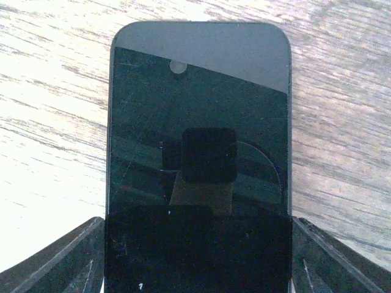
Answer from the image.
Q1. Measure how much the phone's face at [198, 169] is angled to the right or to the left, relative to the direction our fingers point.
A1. 0 degrees

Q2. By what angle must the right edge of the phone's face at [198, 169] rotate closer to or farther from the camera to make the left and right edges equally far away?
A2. 0 degrees

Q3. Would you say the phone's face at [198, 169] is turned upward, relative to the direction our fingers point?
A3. yes

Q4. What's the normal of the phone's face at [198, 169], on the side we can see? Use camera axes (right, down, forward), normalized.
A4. [-0.01, -0.08, -1.00]

